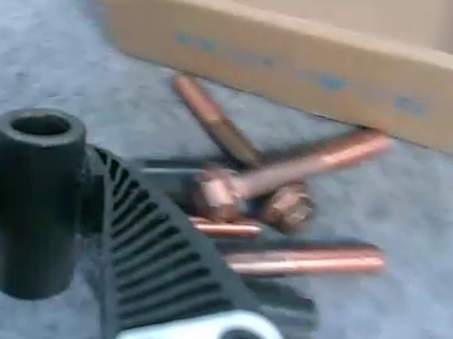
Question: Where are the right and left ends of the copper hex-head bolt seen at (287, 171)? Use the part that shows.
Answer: (388, 136) and (195, 203)

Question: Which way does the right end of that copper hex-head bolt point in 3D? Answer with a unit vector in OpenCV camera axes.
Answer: (0.81, -0.30, 0.50)

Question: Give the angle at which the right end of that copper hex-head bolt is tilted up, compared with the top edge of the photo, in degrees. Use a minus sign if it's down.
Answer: 19

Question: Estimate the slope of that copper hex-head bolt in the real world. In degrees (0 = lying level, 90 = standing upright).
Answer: 22°

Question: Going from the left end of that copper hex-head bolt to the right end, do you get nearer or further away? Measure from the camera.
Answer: Further away

